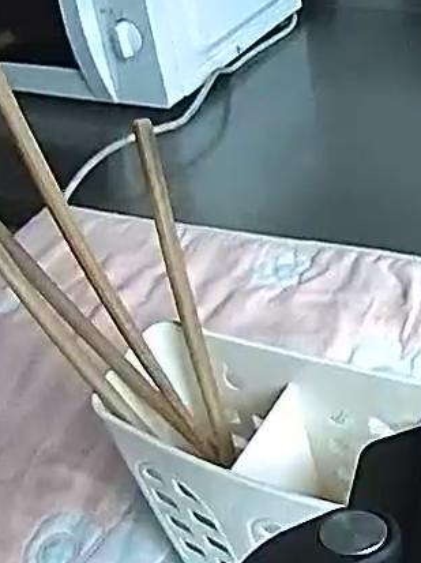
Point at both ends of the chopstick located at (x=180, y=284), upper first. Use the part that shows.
(x=141, y=118) and (x=227, y=446)

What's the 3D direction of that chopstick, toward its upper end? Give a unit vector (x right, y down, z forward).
[-0.24, -0.95, -0.19]

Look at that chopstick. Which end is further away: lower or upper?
lower

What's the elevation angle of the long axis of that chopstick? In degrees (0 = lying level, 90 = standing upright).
66°

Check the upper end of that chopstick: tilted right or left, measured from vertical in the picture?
left

